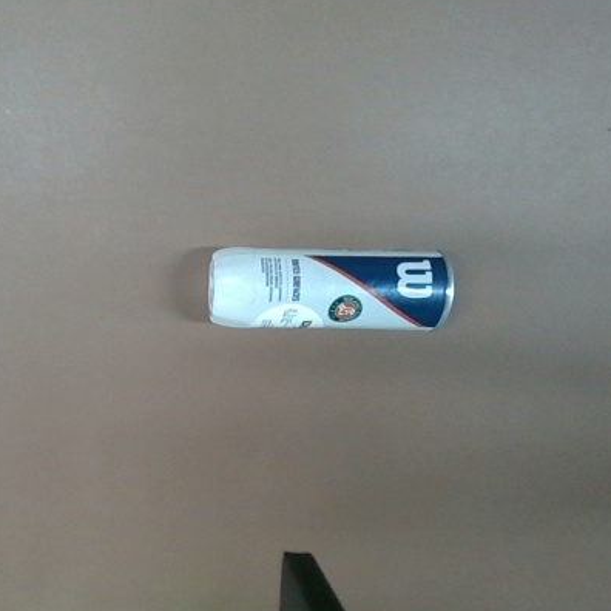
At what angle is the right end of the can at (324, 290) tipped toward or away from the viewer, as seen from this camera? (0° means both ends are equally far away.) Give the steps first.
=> Ends: right (453, 296); left (208, 285)
Axis, left to right (right, down, forward): (0.97, 0.05, 0.24)
Result: 16 degrees away.
